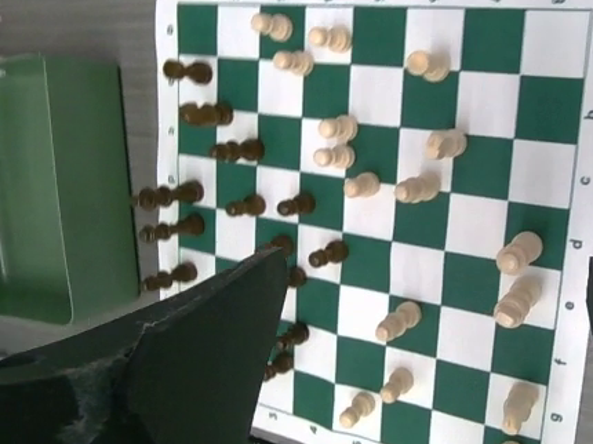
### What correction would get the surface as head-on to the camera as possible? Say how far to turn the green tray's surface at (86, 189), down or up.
Turn it up by 2°

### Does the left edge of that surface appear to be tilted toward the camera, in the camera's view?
Yes

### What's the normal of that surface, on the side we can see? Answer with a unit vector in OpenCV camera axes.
(0.82, 0.06, -0.57)

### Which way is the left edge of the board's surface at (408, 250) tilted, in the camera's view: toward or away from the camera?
Away

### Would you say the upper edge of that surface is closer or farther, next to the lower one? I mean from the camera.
Closer

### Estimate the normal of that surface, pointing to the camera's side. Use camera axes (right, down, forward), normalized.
(-0.58, 0.17, -0.80)

